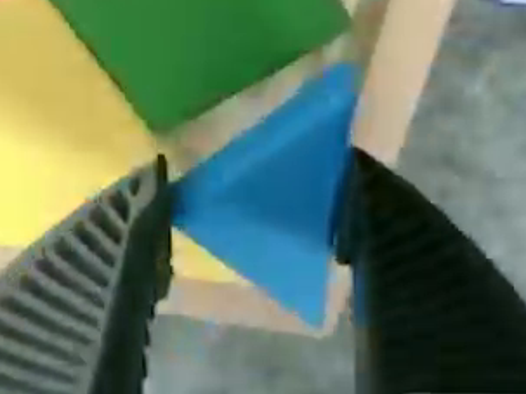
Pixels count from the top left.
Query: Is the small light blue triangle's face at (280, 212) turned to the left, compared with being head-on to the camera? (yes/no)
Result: No
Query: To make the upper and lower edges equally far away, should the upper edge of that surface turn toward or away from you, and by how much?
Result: Turn it away from me by 41°
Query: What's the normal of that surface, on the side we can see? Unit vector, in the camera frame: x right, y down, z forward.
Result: x=0.11, y=0.63, z=-0.77
